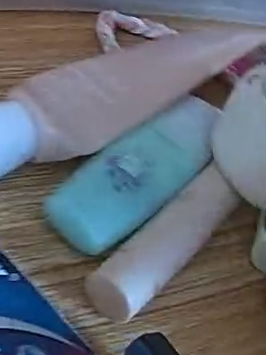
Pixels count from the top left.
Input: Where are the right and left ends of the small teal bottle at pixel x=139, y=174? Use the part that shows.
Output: x=213, y=106 and x=63, y=240
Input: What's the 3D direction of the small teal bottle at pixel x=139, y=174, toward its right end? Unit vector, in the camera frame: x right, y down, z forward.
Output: [0.59, -0.50, 0.64]
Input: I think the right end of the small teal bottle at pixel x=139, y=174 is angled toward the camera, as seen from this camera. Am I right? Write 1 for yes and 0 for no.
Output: 0
